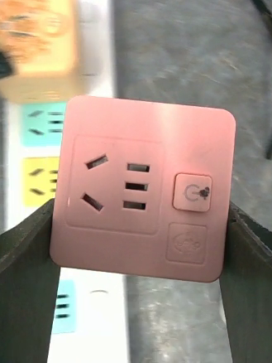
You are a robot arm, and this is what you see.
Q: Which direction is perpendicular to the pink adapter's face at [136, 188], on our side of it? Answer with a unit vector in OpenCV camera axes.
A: (-0.05, 0.01, -1.00)
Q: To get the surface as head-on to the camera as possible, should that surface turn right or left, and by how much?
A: Turn it right by 3 deg.
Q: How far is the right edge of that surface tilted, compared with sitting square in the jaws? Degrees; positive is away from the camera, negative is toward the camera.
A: -2
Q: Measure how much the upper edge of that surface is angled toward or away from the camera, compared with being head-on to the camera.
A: Toward the camera by 2 deg.
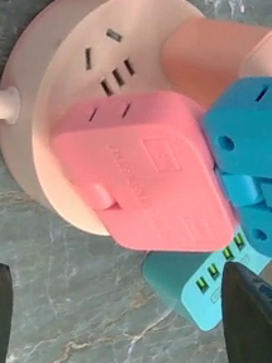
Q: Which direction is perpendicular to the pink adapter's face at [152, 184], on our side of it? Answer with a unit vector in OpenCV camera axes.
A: (-0.39, 0.70, -0.60)
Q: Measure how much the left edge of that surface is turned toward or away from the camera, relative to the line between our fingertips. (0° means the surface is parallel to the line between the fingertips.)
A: Away from the camera by 24 deg.
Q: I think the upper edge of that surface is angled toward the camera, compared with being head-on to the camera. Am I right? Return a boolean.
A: True
